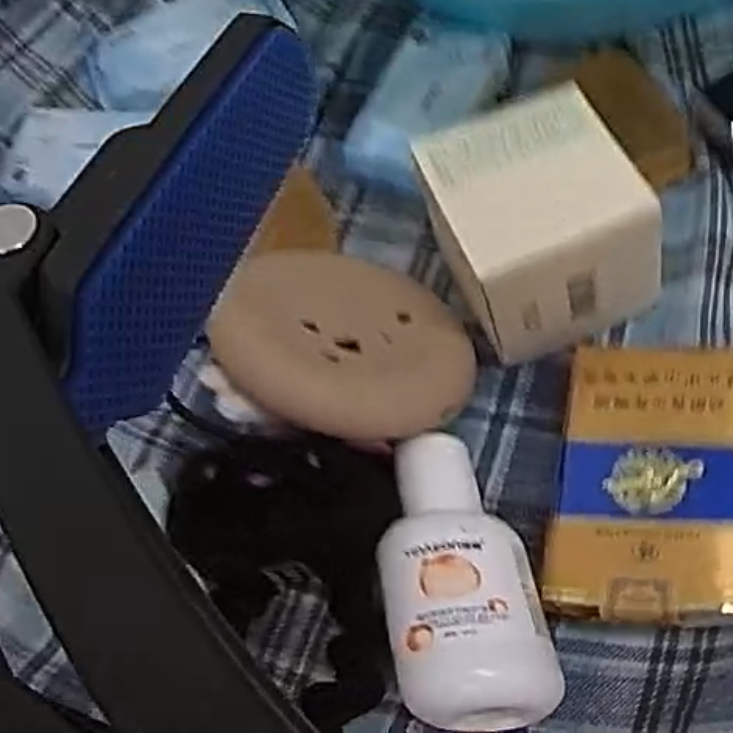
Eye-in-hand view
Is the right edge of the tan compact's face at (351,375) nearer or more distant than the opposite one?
More distant.

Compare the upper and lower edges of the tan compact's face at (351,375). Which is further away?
The upper edge.

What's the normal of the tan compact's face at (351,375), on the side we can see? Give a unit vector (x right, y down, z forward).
[0.15, -0.71, -0.69]

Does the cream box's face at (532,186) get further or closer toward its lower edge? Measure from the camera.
Closer.

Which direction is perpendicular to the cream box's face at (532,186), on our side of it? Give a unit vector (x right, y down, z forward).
[-0.21, -0.41, -0.89]

